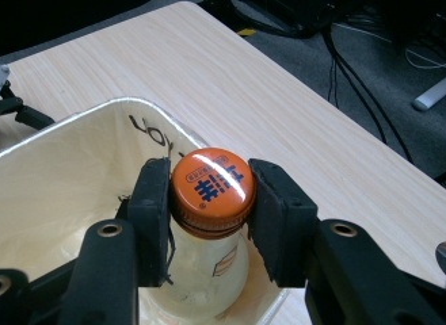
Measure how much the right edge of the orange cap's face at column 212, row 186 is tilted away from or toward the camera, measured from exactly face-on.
7° away
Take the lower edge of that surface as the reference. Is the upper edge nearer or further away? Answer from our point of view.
further away
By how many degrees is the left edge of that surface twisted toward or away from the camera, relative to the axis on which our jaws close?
1° toward
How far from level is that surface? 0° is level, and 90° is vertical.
4°
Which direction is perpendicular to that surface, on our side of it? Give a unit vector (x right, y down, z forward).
(0.14, -0.56, -0.82)
